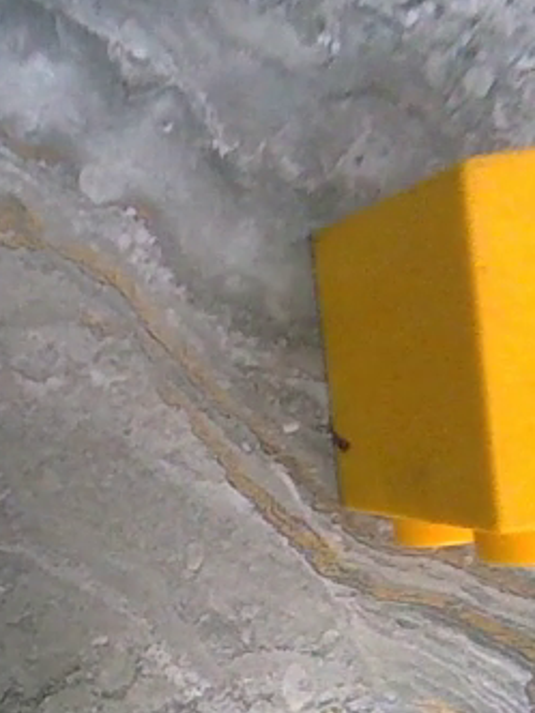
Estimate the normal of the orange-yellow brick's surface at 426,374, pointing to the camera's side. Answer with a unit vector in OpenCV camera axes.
(-0.90, 0.12, -0.42)
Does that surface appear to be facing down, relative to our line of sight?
Yes
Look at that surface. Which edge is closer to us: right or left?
Right
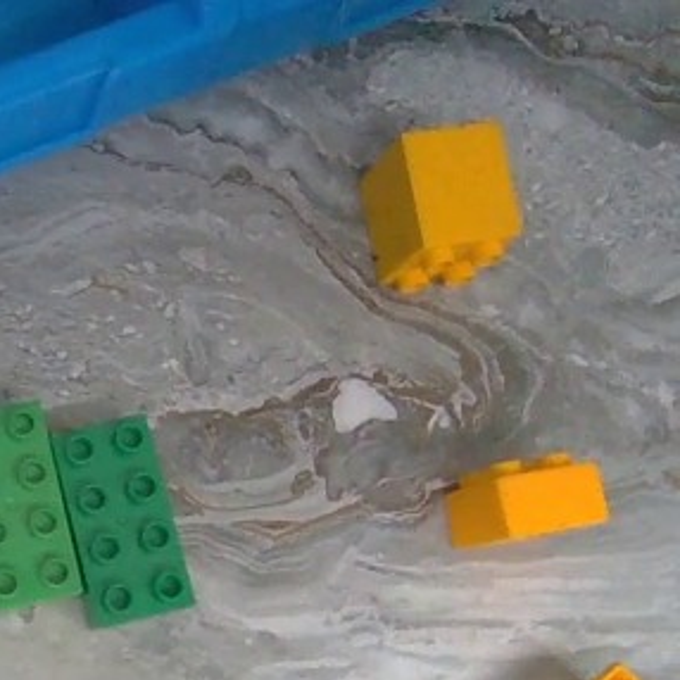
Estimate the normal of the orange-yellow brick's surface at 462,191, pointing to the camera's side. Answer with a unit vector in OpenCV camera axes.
(0.34, -0.31, -0.89)
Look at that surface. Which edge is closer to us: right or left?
Left
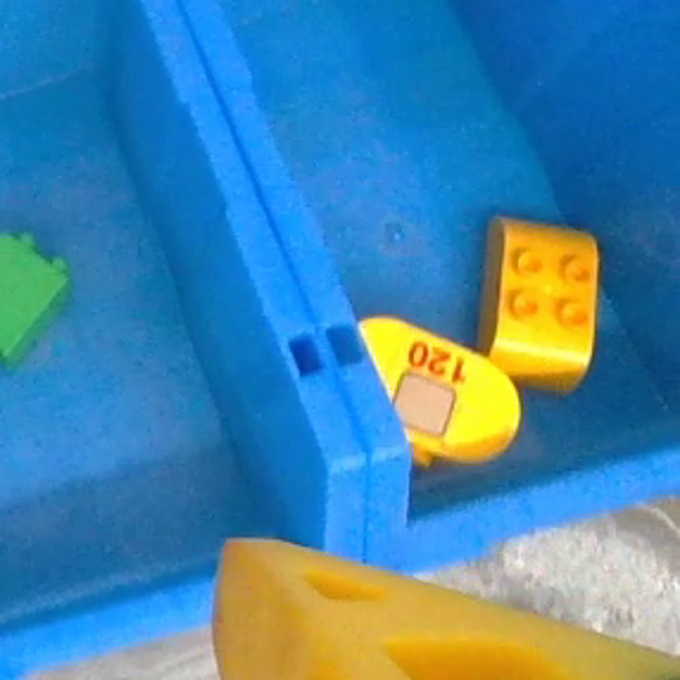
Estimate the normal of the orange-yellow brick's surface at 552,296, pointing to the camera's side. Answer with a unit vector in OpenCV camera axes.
(0.21, -0.28, -0.93)
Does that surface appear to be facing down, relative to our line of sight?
No
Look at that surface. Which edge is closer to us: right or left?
Left
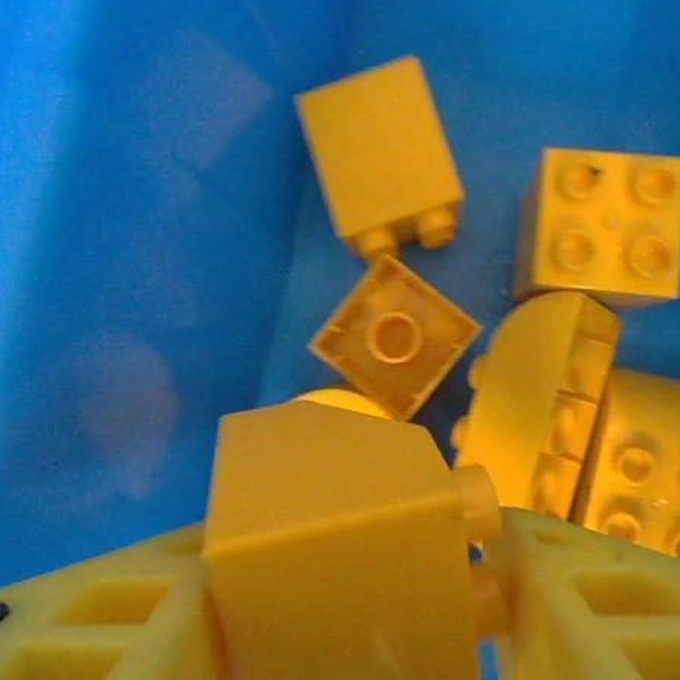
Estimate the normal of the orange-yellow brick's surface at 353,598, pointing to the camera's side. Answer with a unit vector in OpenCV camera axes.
(0.12, 0.26, -0.96)
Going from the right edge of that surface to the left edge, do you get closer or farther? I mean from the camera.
Closer
